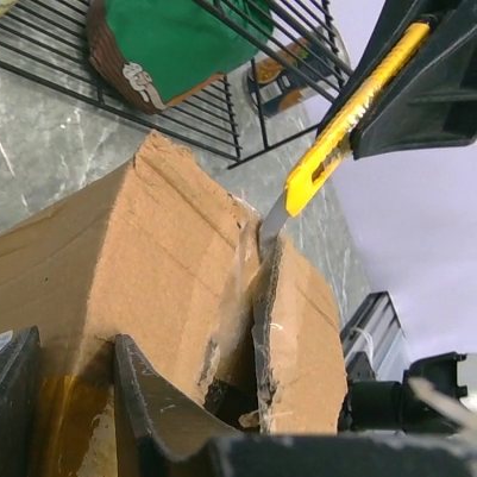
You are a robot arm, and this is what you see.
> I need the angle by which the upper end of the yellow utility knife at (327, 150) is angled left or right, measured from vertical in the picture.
right by 36 degrees
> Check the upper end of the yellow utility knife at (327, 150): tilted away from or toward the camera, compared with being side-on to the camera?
away
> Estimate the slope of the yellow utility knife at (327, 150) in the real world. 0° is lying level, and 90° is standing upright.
32 degrees
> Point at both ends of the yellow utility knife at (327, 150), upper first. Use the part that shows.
(422, 20) and (253, 252)
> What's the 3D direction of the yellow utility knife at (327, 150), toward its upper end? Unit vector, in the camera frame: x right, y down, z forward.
(0.55, -0.80, 0.24)
